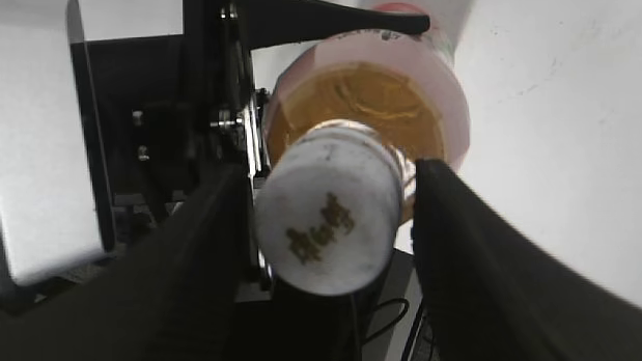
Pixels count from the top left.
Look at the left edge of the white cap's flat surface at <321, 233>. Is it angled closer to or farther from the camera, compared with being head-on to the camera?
Farther.
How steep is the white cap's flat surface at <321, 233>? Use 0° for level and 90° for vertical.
5 deg.
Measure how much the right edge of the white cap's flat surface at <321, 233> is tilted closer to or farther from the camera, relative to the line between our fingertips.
12 deg closer.
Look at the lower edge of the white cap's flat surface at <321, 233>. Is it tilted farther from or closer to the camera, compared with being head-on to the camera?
Farther.
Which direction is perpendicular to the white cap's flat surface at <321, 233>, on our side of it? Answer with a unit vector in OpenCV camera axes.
x=-0.21, y=0.32, z=-0.92
